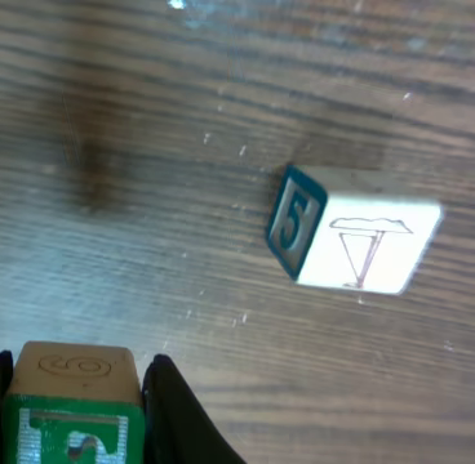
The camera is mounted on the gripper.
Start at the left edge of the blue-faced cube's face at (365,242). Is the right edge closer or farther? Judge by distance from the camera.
Farther.
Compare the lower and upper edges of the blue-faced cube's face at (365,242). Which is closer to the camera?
The upper edge.
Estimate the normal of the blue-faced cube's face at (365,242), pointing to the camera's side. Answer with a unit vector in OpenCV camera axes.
[0.27, 0.43, -0.86]
